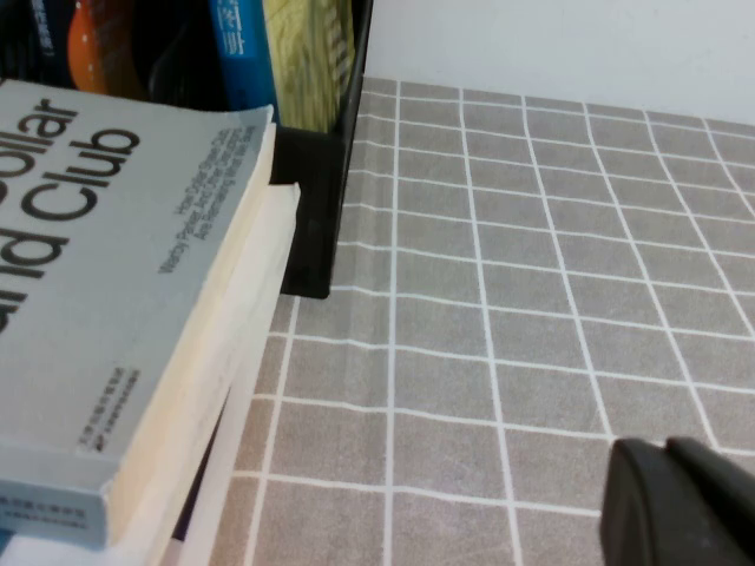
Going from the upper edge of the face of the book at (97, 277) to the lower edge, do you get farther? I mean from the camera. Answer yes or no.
No
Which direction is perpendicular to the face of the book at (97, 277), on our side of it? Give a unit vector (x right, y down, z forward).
(0.13, -0.76, -0.64)
